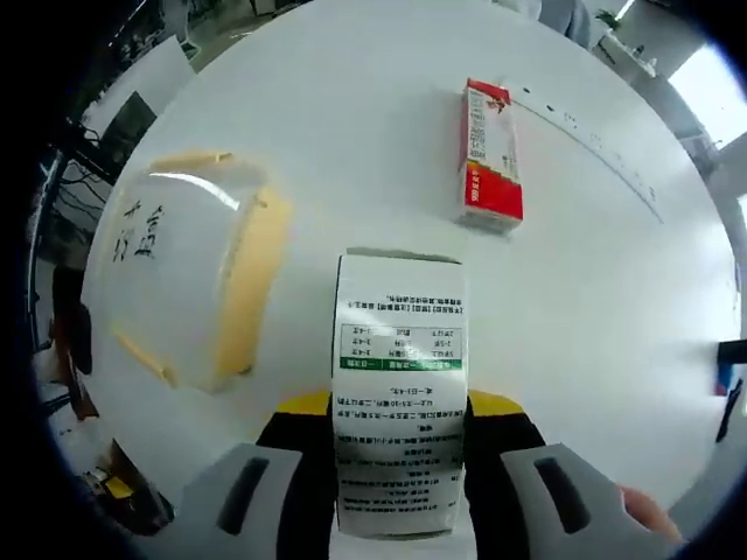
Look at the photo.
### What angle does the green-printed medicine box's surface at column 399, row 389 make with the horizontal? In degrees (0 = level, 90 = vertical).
6 degrees

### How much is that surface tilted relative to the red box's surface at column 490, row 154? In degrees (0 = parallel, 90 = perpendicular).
5 degrees

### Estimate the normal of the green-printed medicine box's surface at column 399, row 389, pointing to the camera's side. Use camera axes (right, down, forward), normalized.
(0.02, -0.26, -0.97)

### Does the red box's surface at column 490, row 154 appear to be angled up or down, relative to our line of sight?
Up

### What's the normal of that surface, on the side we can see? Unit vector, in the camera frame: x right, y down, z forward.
(-0.02, -0.17, -0.98)

